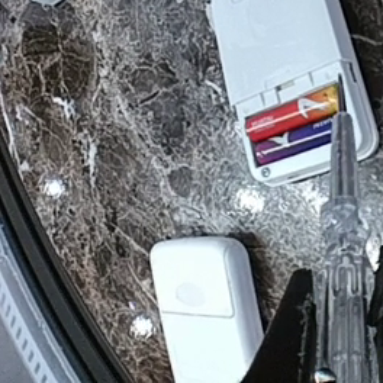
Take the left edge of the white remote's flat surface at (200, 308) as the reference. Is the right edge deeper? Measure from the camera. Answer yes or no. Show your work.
Normal (right, down, forward): [-0.69, 0.05, -0.72]
Result: No
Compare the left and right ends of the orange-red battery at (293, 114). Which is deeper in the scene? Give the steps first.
Ends: right (341, 96); left (246, 132)
Axis, left to right (right, down, forward): [0.72, -0.22, -0.66]
Result: Left
